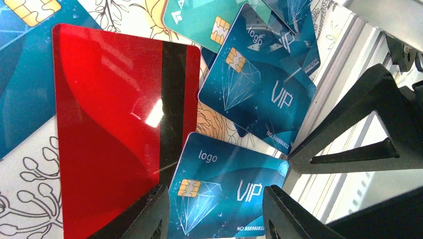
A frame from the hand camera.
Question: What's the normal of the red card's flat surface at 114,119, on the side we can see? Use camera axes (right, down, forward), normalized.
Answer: x=0.56, y=0.18, z=-0.81

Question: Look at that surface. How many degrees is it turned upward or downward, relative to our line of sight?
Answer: 10 deg downward

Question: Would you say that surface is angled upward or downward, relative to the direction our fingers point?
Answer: upward

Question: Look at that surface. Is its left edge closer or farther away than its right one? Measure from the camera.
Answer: closer

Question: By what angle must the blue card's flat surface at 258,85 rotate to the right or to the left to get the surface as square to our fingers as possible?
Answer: turn it 37 deg to the left

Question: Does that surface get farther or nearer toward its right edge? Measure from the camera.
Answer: farther

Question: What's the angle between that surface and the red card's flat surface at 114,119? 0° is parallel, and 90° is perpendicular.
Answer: 1 deg

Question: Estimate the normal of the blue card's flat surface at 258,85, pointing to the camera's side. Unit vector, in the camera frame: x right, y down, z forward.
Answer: x=0.57, y=0.17, z=-0.80

